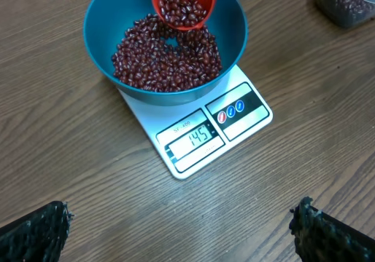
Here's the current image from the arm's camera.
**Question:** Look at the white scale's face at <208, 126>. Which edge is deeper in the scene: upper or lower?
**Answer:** The upper edge

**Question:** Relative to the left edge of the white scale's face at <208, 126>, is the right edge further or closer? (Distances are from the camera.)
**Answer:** Further

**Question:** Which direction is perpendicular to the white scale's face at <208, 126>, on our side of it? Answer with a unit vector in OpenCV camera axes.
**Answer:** (0.10, -0.25, -0.96)

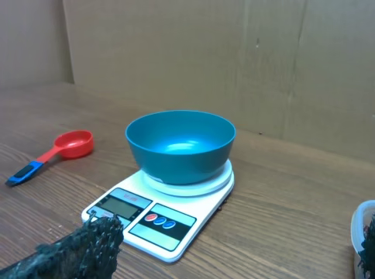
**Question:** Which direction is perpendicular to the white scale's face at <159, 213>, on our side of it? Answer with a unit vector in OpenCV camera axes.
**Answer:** (-0.05, -0.86, -0.51)

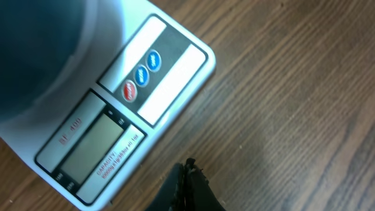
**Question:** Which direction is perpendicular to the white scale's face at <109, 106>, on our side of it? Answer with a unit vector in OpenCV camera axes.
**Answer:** (-0.03, -0.07, -1.00)

